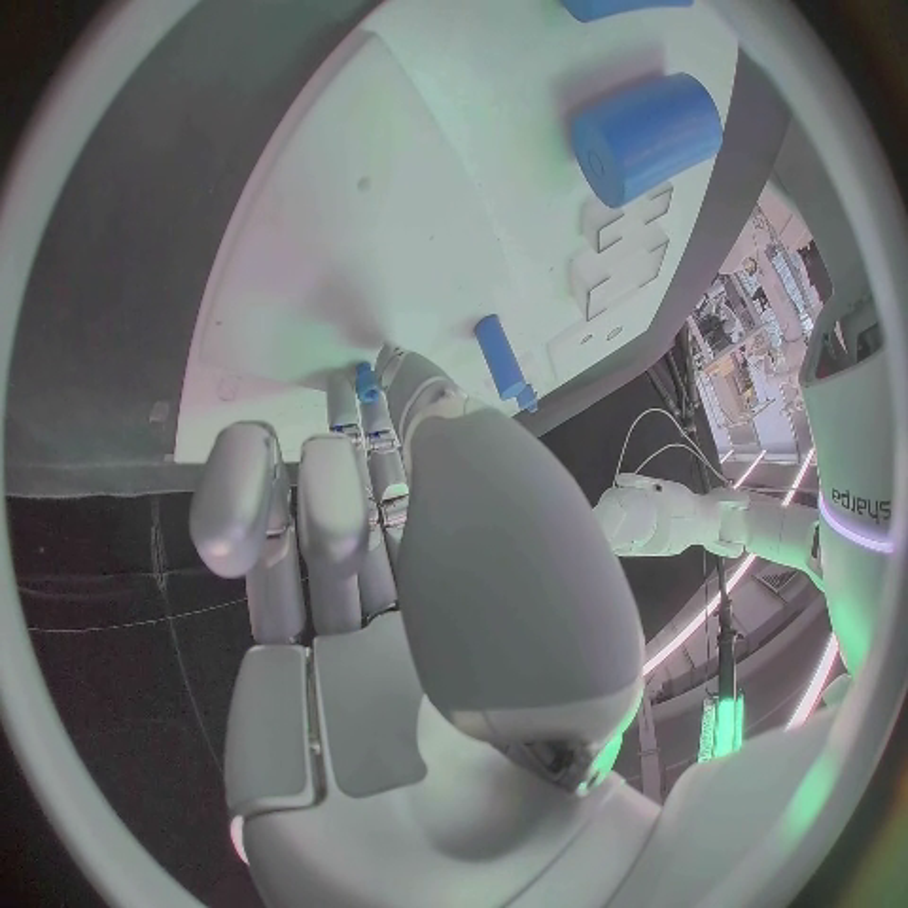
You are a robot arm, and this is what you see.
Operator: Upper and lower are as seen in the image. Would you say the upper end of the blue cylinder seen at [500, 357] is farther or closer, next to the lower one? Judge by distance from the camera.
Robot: farther
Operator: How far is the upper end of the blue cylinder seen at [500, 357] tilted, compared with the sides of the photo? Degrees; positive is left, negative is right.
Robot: 24
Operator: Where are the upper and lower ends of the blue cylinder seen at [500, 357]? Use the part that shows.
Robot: [483, 319] and [517, 395]
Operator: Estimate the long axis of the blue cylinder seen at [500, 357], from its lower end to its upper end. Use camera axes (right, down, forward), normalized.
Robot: (-0.35, -0.89, 0.29)
